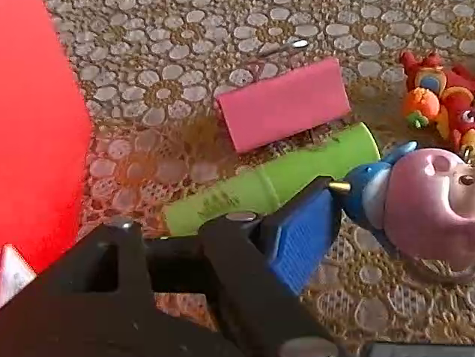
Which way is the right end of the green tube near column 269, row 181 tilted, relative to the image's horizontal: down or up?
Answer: up
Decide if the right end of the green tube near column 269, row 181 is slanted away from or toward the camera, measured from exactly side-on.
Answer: toward the camera
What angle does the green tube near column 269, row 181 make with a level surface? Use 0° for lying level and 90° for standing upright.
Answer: 13°
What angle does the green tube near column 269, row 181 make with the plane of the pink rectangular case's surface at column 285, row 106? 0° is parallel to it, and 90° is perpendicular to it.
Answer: 13°
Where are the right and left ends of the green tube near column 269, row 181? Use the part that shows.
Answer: column 374, row 140 and column 165, row 221
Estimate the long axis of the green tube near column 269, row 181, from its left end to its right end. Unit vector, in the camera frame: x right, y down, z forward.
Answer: [0.90, -0.36, -0.25]
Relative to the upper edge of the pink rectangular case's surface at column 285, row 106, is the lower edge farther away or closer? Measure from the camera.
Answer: farther away
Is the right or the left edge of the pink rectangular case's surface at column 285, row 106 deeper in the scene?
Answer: the right edge
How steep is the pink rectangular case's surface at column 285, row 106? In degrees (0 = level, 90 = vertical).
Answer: 69°
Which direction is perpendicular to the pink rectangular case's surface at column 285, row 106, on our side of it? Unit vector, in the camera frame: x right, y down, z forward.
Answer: [0.17, 0.43, -0.89]
